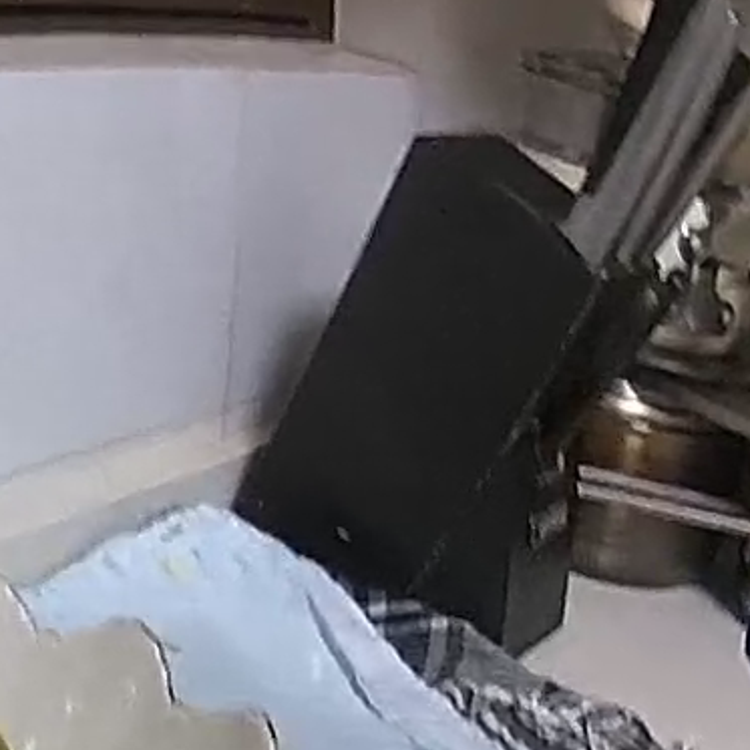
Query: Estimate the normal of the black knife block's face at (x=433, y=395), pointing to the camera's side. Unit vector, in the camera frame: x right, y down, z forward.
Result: (-0.51, 0.19, -0.84)
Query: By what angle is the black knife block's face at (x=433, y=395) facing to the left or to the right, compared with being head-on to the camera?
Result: to the left by 29°
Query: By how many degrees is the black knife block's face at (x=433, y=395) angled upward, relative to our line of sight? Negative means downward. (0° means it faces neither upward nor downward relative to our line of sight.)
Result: -13
